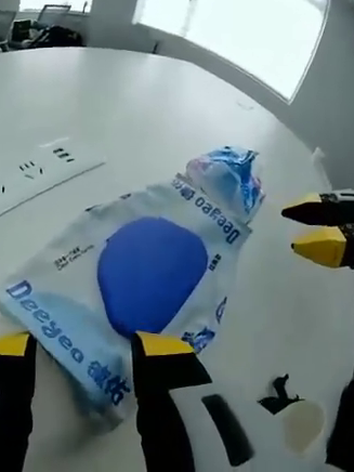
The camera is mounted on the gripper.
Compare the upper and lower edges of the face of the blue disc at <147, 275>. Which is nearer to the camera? the lower edge
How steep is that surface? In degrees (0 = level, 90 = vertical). 3 degrees
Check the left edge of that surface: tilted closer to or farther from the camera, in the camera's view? closer to the camera
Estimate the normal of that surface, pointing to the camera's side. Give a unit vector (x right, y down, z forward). x=0.49, y=-0.52, z=-0.70
